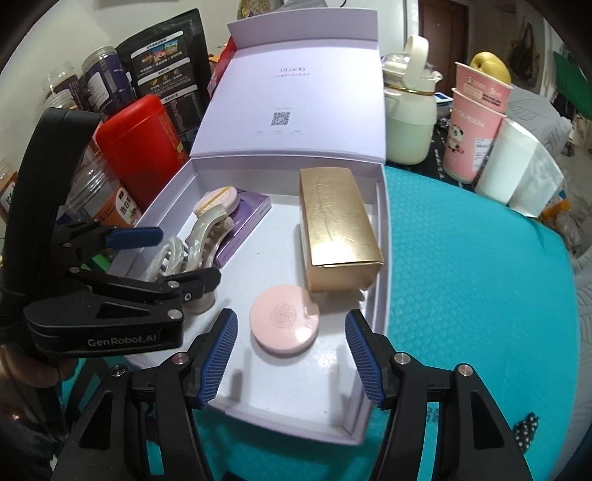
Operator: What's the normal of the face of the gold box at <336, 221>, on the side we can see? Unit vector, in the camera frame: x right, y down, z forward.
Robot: [-0.04, -0.62, -0.78]
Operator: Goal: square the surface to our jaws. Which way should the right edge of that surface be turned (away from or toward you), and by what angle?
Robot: turn it 3° away from me
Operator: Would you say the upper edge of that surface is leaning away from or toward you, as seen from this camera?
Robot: away
